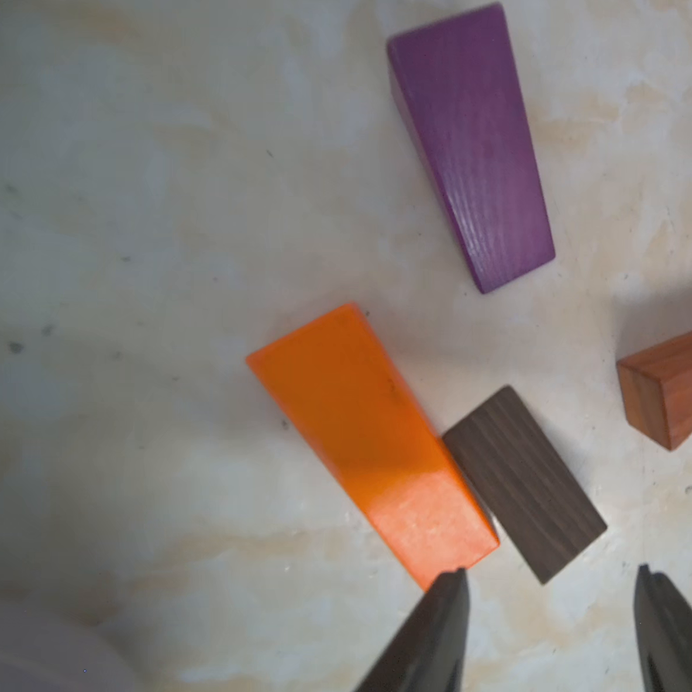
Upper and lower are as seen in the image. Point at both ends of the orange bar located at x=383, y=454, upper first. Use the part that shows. x=304, y=325 and x=461, y=580
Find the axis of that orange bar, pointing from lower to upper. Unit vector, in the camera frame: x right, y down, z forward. (-0.49, -0.87, -0.10)
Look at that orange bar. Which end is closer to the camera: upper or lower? Upper
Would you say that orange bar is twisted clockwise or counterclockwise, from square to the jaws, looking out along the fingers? CCW
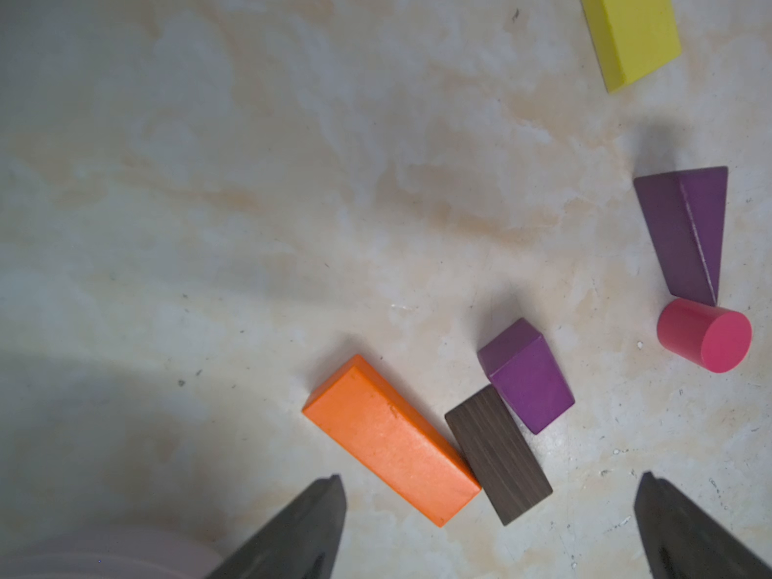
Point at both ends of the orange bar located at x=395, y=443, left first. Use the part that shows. x=327, y=376 and x=465, y=513
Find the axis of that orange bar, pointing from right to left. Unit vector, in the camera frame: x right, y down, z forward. (-0.64, -0.75, -0.14)
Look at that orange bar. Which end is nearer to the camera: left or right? Left
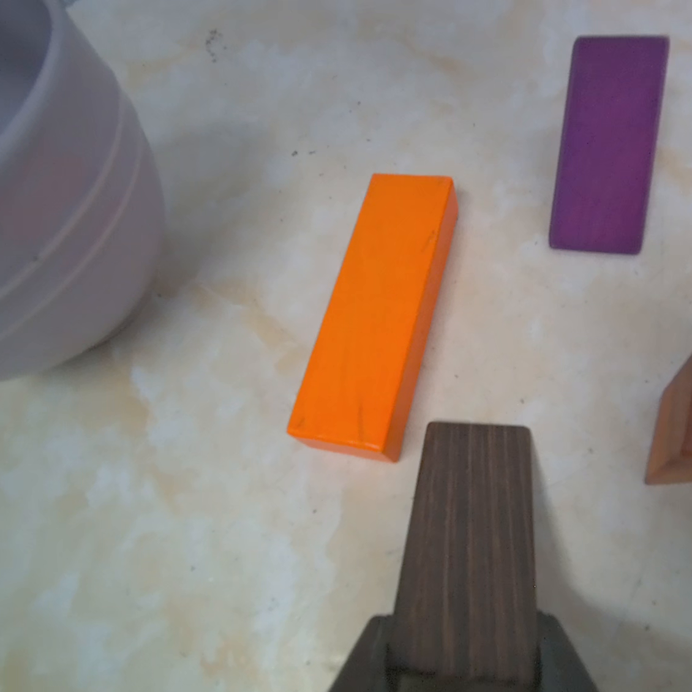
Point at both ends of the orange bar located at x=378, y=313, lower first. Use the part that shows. x=339, y=453 and x=420, y=164
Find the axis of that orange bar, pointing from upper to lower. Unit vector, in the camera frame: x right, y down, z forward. (-0.29, 0.89, -0.35)
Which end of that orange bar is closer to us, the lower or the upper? Lower
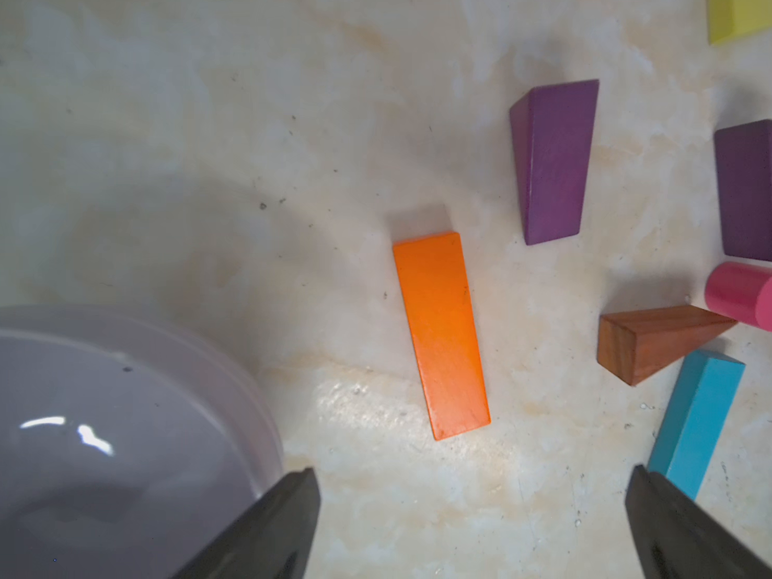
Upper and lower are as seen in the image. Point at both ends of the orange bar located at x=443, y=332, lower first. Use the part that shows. x=460, y=435 and x=427, y=236
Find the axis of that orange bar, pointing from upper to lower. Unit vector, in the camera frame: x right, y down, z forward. (0.20, 0.96, 0.22)
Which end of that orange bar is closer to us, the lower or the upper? Upper
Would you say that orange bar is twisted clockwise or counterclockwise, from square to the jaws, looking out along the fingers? CCW
